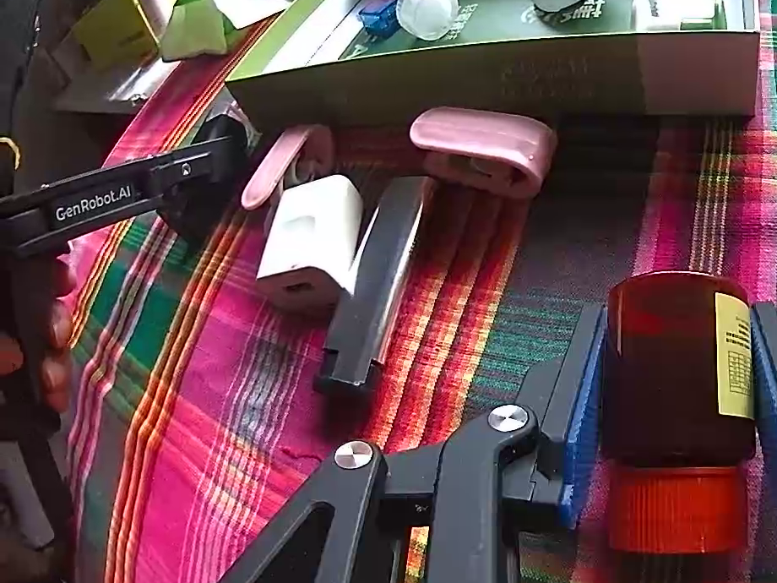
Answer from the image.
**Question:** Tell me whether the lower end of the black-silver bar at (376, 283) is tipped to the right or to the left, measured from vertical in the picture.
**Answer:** Left.

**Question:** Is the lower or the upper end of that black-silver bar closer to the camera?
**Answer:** Lower.

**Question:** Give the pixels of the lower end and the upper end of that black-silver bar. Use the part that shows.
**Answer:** (344, 397) and (416, 172)

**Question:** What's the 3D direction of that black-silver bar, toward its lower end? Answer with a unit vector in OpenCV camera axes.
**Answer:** [-0.30, 0.87, -0.38]

